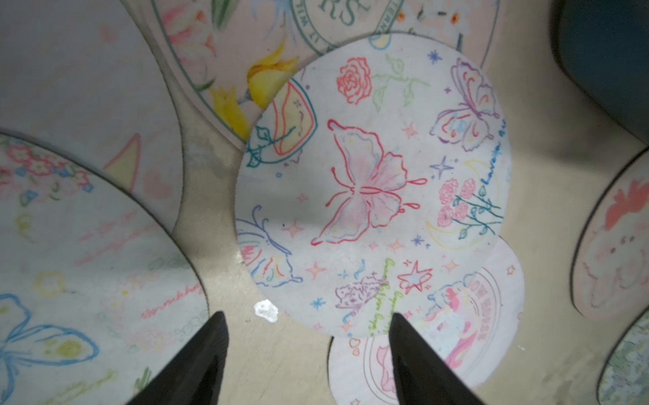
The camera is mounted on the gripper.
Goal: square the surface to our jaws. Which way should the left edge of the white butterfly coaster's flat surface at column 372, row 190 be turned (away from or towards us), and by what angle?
turn it away from us by 15°
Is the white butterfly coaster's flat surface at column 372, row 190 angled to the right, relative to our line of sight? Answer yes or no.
yes
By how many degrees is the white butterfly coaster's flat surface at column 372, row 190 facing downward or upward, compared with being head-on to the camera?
downward by 15°
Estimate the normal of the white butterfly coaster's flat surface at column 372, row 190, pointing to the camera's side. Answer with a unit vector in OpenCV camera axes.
x=0.28, y=0.28, z=-0.92
